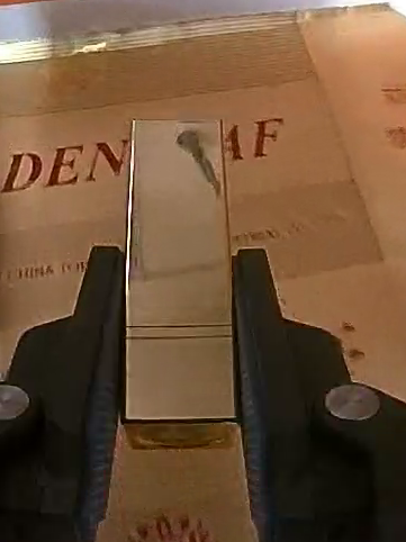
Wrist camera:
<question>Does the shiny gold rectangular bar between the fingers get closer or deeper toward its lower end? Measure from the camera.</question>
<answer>closer</answer>
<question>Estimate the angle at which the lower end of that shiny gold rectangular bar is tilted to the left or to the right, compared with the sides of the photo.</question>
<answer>2 degrees right</answer>
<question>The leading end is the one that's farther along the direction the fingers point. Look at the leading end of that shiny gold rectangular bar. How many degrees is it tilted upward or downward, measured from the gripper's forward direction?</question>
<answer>30 degrees up</answer>
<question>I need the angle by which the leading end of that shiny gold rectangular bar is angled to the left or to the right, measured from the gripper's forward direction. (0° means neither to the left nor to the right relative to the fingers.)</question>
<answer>2 degrees left</answer>
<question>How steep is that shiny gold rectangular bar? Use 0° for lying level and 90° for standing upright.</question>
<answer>11 degrees</answer>
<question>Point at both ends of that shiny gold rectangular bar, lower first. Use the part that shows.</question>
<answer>x=180, y=427 and x=172, y=118</answer>
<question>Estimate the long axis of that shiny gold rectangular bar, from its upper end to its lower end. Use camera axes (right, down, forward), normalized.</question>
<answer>(0.05, 0.87, -0.49)</answer>
